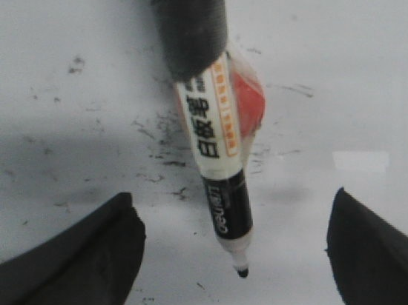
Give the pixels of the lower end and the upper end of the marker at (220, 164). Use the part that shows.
(242, 277) and (198, 56)

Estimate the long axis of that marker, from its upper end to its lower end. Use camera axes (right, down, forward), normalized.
x=0.18, y=0.81, z=0.56

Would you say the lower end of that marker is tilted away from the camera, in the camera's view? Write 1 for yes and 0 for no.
1

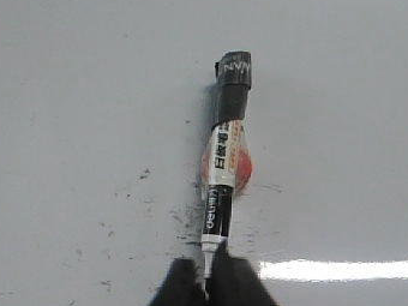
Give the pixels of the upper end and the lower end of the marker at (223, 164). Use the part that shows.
(236, 50) and (210, 278)

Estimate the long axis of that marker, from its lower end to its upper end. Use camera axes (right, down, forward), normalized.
x=0.12, y=-0.98, z=0.13

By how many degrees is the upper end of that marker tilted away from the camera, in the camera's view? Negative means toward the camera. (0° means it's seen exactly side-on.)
7

